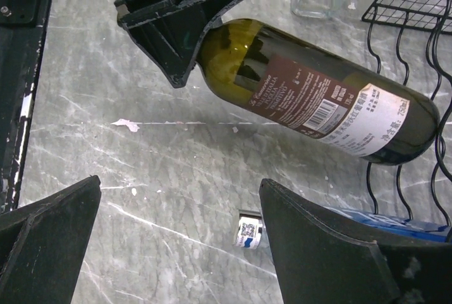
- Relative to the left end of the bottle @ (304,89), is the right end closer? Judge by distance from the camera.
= no
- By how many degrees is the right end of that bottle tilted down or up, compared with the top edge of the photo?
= down by 25°
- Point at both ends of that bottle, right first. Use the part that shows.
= (428,147) and (202,41)
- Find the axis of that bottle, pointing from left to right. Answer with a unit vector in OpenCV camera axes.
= x=0.90, y=0.41, z=0.16
